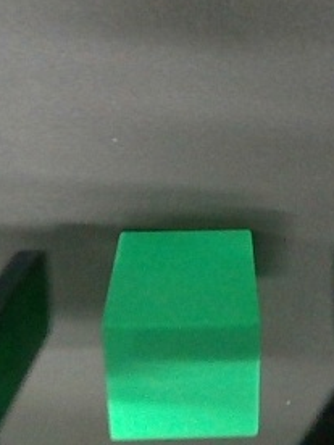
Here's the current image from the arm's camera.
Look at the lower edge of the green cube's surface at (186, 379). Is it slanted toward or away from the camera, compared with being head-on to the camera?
away
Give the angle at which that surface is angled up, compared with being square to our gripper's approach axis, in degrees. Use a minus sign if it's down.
-11
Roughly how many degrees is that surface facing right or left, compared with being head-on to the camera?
left by 1 degree
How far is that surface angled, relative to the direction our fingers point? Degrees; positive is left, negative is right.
-2
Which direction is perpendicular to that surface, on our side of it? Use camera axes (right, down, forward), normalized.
x=-0.05, y=0.50, z=-0.86
